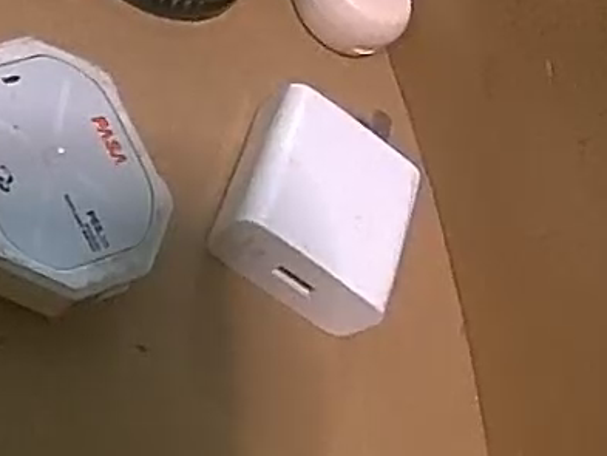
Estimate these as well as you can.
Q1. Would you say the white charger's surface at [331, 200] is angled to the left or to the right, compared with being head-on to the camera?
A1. right

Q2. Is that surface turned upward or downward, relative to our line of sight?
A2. up

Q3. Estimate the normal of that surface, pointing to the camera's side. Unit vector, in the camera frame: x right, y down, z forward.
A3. (0.52, -0.34, -0.78)

